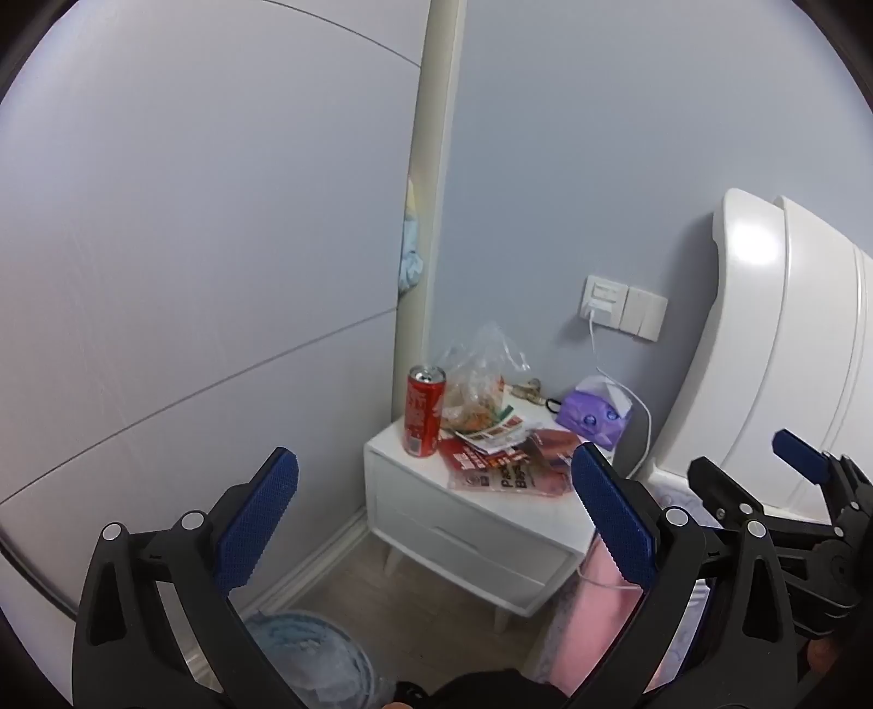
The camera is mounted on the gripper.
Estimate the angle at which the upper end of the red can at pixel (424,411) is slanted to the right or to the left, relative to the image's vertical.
8 deg to the right.
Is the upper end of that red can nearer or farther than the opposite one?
Nearer.
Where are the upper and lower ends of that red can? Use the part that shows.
(431,365) and (418,457)
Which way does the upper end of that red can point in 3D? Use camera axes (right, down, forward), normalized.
(0.13, -0.94, -0.31)
